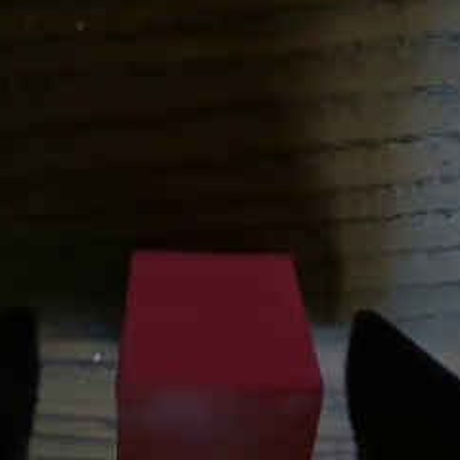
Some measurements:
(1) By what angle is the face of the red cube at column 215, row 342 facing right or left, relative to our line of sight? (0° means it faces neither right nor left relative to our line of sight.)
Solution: right by 5°
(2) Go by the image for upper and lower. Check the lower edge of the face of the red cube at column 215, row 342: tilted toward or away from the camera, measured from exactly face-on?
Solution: toward the camera
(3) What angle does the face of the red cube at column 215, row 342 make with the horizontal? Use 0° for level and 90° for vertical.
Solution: 89°
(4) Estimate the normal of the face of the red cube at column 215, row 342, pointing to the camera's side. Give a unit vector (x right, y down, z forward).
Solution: [0.07, -0.83, -0.55]
